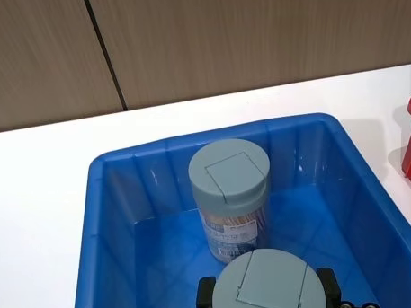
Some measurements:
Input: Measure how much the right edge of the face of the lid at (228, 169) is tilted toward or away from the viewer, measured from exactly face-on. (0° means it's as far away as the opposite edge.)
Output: toward the viewer by 7 deg
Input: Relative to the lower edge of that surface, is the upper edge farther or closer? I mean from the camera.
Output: farther
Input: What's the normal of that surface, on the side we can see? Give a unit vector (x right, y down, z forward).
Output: x=-0.13, y=-0.74, z=-0.66
